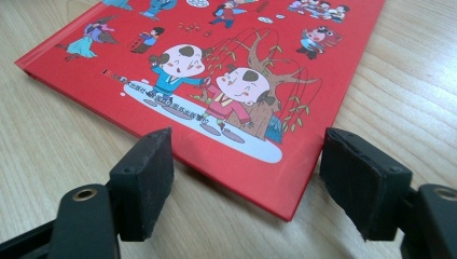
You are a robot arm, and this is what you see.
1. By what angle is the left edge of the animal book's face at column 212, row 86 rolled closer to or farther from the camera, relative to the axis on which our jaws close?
farther by 3 degrees
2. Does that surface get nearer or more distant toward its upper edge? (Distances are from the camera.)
more distant
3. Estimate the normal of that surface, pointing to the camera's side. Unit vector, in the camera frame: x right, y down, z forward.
(-0.05, -0.50, -0.86)
